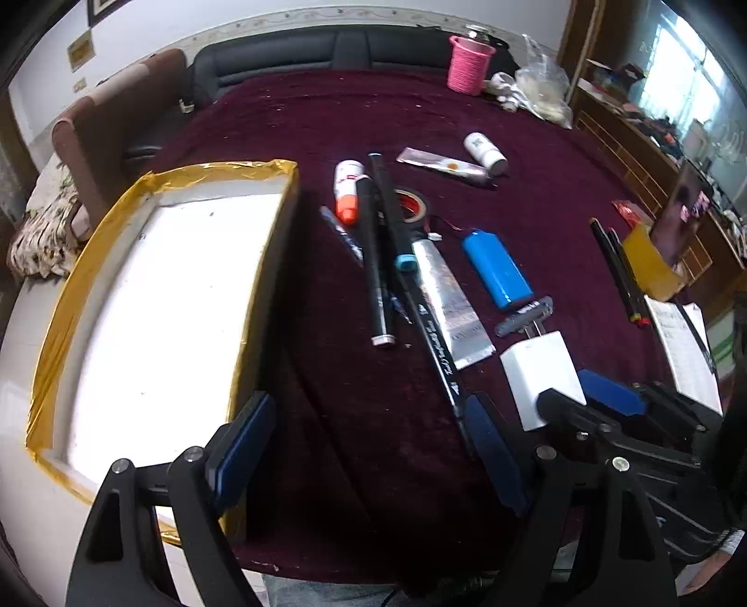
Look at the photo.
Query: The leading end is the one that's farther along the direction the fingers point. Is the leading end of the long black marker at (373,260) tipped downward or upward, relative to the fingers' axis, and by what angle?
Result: 55 deg up
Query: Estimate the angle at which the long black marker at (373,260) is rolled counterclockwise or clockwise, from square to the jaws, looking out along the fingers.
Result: 8 deg CCW
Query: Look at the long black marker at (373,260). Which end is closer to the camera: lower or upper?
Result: Lower
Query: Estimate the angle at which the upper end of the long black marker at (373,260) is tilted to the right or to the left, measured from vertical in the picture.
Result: 8 deg left
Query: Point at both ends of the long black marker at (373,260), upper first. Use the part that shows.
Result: (361,176) and (384,346)
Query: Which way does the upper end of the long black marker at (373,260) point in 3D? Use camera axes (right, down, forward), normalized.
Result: (-0.11, -0.92, 0.38)
